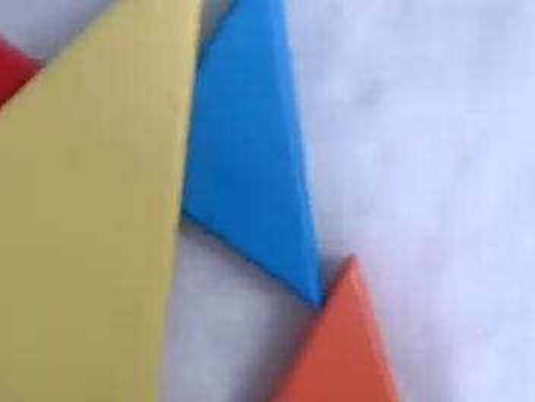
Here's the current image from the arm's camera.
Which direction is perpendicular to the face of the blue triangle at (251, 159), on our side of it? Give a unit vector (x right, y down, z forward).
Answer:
(-0.05, 0.17, -0.99)
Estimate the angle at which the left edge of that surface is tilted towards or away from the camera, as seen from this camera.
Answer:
Away from the camera by 4°
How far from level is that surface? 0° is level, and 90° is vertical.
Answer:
2°
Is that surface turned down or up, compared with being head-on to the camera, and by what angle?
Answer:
Down by 6°
